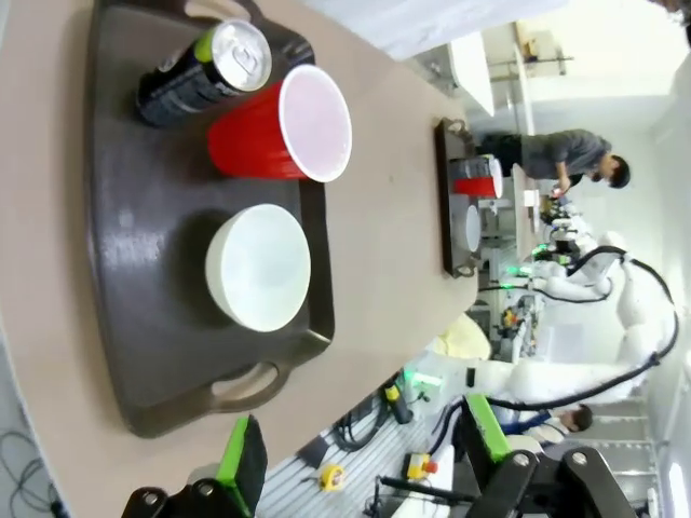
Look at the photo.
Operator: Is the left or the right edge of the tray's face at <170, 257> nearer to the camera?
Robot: left
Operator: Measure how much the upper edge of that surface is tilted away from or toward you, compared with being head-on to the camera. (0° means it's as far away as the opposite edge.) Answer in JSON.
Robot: {"direction": "none", "degrees": 0}
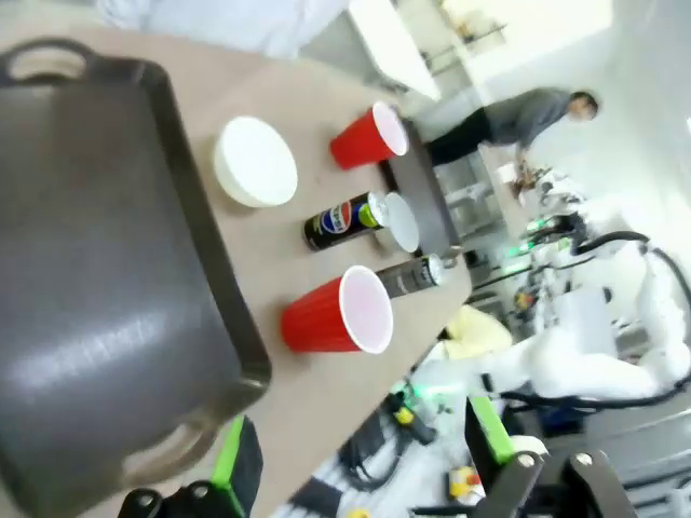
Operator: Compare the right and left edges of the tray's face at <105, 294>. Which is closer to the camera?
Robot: left
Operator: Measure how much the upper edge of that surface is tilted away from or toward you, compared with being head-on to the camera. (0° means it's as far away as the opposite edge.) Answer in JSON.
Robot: {"direction": "away", "degrees": 14}
